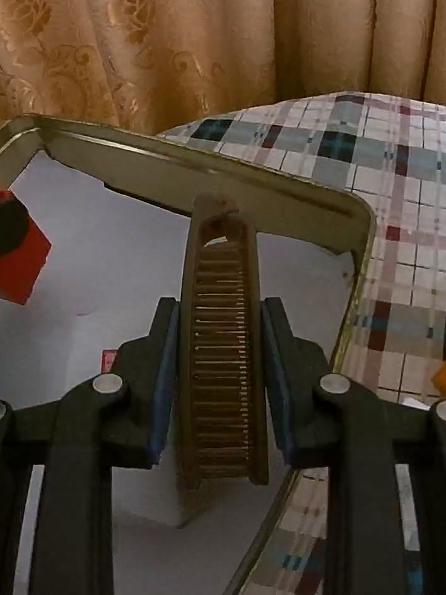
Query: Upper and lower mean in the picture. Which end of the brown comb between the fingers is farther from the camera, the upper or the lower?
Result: The upper end
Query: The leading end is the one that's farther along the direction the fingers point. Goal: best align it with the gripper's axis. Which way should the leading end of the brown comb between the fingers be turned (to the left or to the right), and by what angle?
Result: Turn it 1 degree to the left
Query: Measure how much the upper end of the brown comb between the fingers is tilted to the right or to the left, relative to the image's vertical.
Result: 0 degrees
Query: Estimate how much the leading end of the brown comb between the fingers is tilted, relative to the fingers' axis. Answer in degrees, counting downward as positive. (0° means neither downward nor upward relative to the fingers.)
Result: -37
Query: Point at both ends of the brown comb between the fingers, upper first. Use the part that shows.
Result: <220, 195> and <219, 488>
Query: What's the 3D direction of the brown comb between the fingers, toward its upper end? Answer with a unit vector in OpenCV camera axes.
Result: x=0.00, y=-0.90, z=0.43
